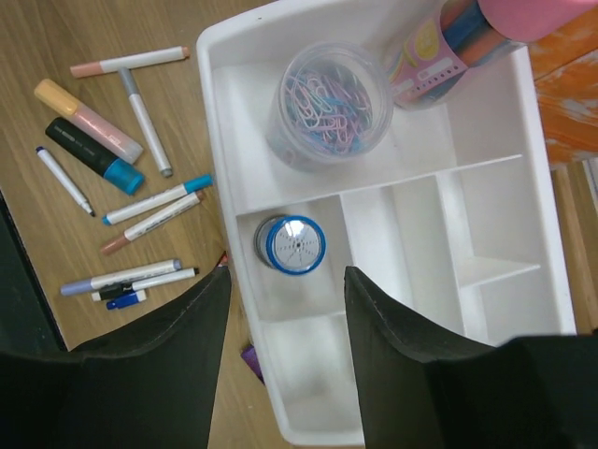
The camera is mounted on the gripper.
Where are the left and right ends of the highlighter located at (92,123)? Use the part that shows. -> (37,85) and (138,156)
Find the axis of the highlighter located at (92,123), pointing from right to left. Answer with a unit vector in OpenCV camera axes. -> [-0.79, -0.58, -0.19]
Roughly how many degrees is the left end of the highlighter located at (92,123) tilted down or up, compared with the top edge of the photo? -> up by 35°
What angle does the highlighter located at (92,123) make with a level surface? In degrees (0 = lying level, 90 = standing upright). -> 2°
